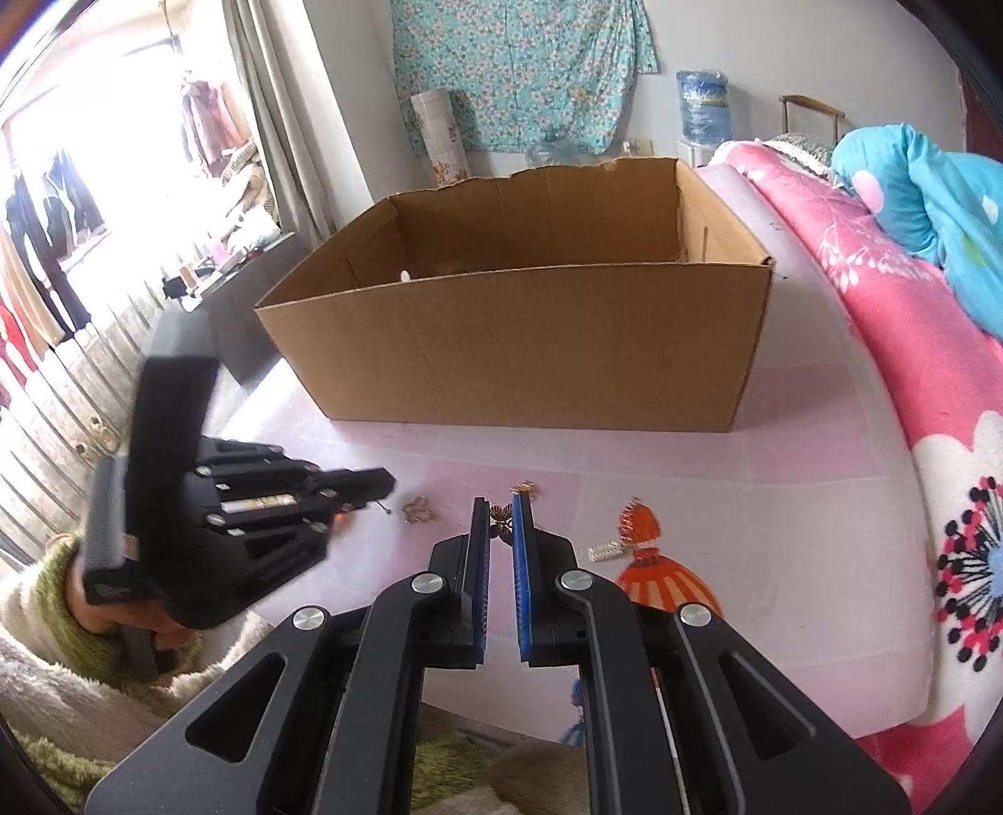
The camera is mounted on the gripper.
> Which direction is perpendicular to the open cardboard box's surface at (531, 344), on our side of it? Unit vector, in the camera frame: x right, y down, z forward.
x=-0.21, y=0.77, z=-0.61
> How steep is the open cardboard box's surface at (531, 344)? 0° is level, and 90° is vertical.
88°.
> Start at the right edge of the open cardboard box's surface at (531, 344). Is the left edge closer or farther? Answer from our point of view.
Farther.
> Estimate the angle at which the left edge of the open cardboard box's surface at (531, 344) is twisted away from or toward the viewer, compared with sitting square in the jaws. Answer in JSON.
{"direction": "away", "degrees": 13}
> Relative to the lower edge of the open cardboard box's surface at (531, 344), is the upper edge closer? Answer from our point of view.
Yes.
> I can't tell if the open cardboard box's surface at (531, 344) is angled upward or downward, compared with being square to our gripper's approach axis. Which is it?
Down.
